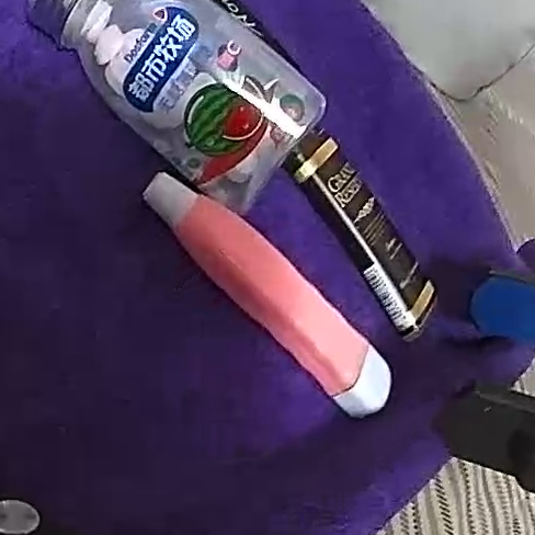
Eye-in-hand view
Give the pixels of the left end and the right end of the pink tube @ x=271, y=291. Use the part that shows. x=152, y=180 and x=380, y=408
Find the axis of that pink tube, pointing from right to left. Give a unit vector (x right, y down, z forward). x=-0.72, y=-0.64, z=-0.26
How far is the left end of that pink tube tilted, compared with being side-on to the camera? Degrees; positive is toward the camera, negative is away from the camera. 18
